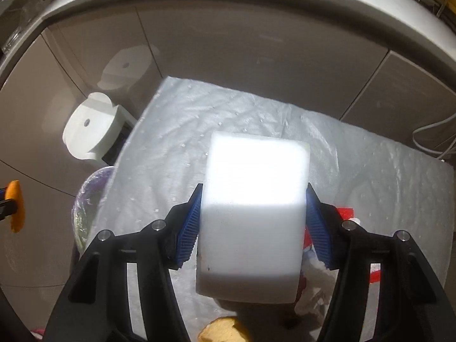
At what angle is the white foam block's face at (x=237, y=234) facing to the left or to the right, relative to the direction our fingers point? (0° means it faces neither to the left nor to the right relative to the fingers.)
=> 2 deg right.
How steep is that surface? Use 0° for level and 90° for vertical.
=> 6 deg.
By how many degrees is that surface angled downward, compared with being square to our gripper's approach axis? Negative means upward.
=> -35
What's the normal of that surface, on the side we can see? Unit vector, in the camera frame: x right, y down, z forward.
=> [-0.09, -0.19, -0.98]
